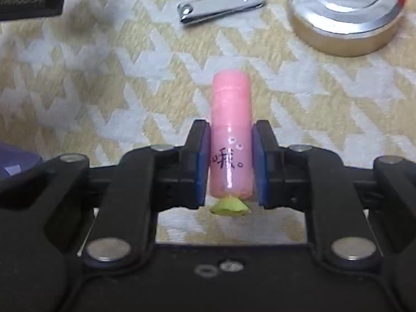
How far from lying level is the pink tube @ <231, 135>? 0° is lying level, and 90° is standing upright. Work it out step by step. Ends: upper <231, 70>; lower <231, 200>
Axis, lower to upper (right, down, forward): x=0.03, y=-0.90, z=0.44
Up: x=-0.19, y=-0.34, z=-0.92
Result: 6°.
